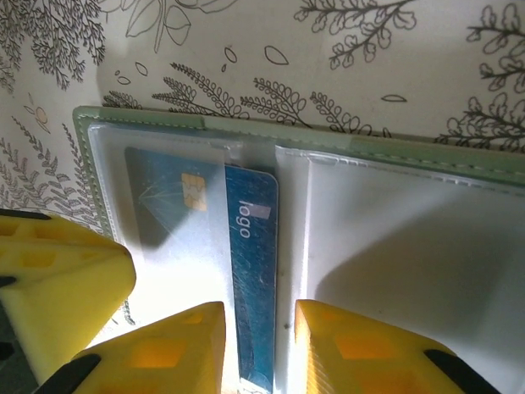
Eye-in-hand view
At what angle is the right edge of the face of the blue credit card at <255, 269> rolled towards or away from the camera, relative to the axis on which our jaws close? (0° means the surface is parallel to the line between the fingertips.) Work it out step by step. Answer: Normal (right, down, forward): [-0.48, 0.40, -0.78]
Line between the fingertips: [1.00, -0.02, 0.02]
Result: towards by 30 degrees
